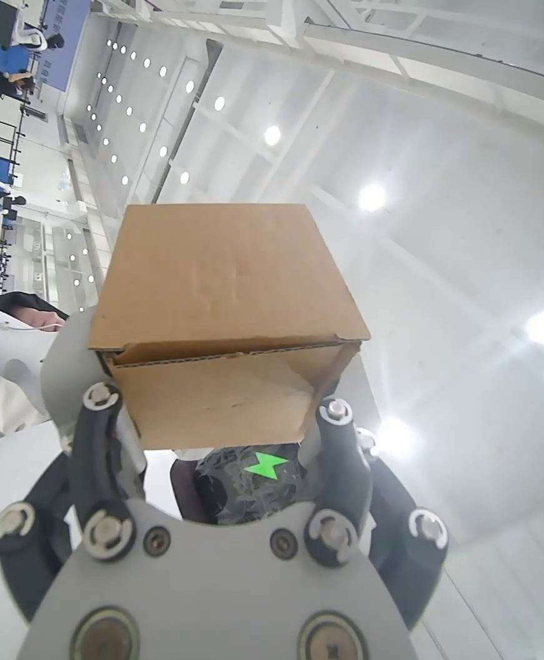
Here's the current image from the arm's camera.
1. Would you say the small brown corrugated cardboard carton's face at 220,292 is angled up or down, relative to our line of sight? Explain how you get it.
Normal (right, down, forward): (0.12, -0.65, -0.75)
Result: up
